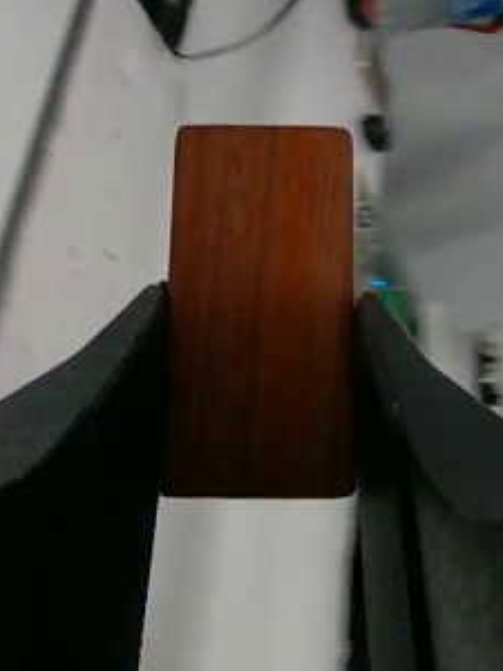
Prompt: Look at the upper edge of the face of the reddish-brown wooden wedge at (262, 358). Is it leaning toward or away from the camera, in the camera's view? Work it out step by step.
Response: Normal (right, down, forward): (0.06, -0.21, -0.98)
Result: Away

